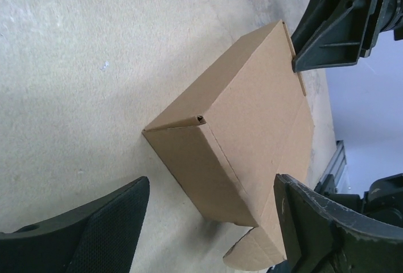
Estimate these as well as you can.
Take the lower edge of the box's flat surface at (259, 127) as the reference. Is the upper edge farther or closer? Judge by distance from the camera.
farther
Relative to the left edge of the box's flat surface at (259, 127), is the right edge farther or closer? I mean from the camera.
farther
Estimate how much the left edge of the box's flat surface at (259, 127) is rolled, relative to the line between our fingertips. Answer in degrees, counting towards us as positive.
54
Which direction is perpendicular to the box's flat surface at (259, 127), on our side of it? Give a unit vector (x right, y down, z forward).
x=0.75, y=-0.14, z=-0.65
